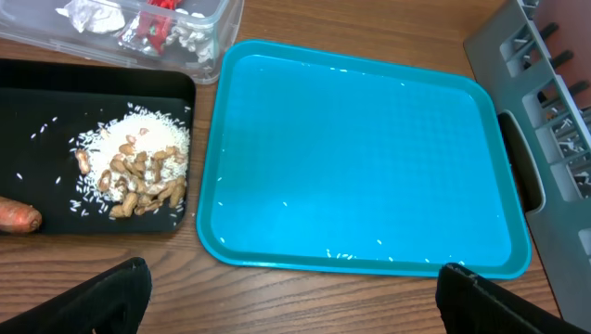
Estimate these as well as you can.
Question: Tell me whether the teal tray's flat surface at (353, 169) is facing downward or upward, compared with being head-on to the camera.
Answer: Up.

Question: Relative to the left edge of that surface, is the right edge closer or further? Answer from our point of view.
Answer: Further.

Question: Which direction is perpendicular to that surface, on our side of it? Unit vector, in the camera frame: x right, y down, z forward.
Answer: x=0.20, y=-0.37, z=-0.91

